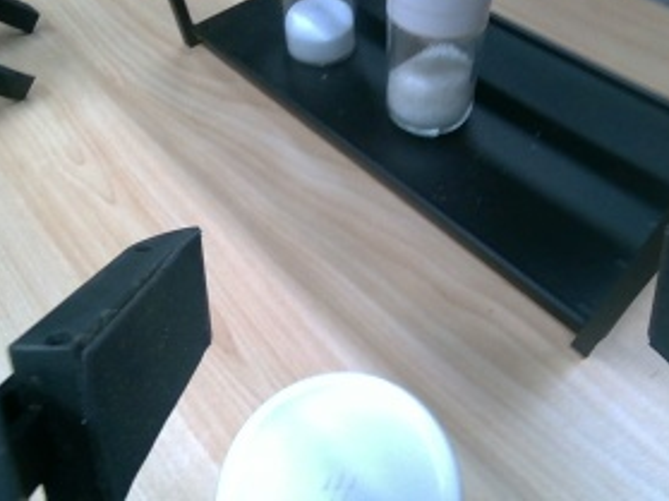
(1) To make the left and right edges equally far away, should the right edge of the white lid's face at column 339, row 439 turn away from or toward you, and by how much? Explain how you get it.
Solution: Normal (right, down, forward): x=-0.11, y=-0.49, z=-0.86
Result: turn it 6 deg away from me
